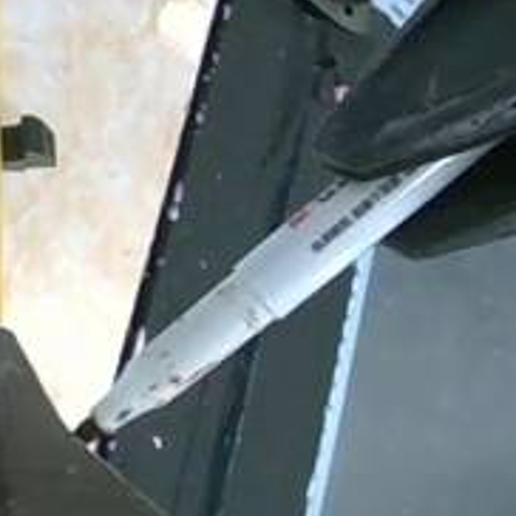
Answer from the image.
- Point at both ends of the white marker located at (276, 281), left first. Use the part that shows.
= (92, 421) and (469, 133)
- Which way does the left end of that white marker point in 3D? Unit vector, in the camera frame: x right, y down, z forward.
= (-0.78, 0.62, 0.01)
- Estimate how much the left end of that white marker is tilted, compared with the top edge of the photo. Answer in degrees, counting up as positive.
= -37
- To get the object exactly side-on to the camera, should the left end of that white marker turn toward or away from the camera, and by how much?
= turn it toward the camera by 1 degree
